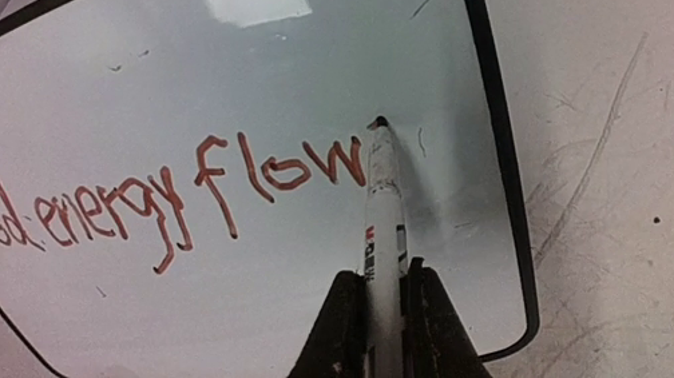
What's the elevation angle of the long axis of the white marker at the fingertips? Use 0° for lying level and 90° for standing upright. 31°
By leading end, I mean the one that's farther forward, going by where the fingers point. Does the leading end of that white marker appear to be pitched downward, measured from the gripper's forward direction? yes
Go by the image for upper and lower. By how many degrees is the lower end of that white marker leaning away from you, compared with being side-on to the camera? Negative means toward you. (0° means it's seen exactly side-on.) -54
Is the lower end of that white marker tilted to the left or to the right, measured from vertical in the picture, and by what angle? 0°
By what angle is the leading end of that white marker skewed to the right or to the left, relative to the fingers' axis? 0°
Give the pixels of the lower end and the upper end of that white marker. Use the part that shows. (385, 377) and (384, 116)
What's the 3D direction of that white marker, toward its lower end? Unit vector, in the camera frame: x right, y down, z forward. [-0.09, 0.56, -0.82]
